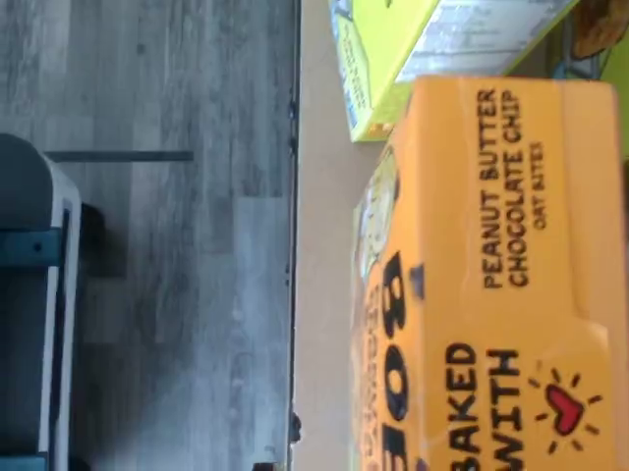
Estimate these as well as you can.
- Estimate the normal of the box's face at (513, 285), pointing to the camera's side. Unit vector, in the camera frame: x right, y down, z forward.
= [-0.01, -0.17, -0.99]
